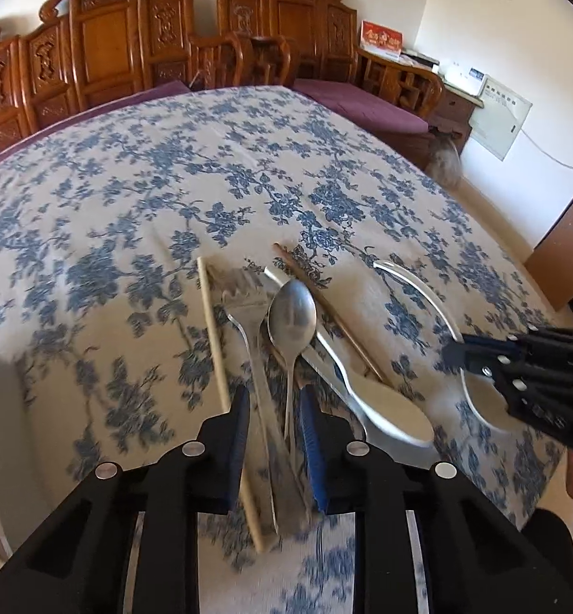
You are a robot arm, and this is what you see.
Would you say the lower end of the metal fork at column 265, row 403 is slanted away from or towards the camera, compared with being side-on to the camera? Towards the camera.
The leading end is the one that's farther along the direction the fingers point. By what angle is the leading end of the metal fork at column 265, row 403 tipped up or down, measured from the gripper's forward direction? Up by 47°.
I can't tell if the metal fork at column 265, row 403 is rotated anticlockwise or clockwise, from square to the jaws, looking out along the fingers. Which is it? Anticlockwise.
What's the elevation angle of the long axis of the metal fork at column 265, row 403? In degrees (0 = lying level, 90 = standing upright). 1°.
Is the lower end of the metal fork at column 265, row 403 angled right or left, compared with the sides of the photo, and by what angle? Right by 12°.
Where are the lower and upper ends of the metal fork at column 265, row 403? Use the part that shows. column 295, row 534 and column 239, row 270
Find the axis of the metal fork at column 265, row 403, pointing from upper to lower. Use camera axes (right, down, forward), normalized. (0.23, 0.84, -0.49)
